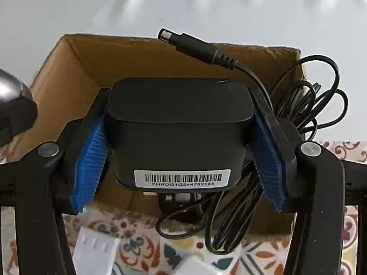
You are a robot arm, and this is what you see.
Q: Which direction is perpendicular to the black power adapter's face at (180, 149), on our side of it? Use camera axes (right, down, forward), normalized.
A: [0.04, 0.69, -0.72]
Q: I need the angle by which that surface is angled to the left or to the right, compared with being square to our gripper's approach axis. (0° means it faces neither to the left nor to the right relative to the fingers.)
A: right by 1 deg
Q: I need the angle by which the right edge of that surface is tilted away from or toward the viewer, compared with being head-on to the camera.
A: away by 2 deg
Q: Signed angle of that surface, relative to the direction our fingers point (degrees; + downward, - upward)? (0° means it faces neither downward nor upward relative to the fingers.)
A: 6
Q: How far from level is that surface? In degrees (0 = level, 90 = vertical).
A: 65 deg
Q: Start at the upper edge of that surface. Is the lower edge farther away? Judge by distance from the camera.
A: yes
